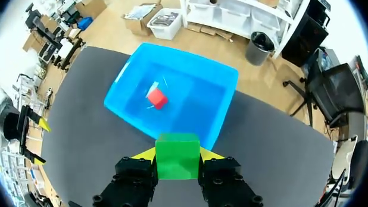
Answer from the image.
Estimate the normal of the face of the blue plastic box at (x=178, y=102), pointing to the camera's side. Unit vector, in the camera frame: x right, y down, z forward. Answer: x=-0.12, y=-0.29, z=-0.95
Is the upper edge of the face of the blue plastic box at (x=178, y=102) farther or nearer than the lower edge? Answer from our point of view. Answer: farther
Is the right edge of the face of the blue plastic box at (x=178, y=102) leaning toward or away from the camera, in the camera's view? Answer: toward the camera
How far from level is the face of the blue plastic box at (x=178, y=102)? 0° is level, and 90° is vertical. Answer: 1 degree
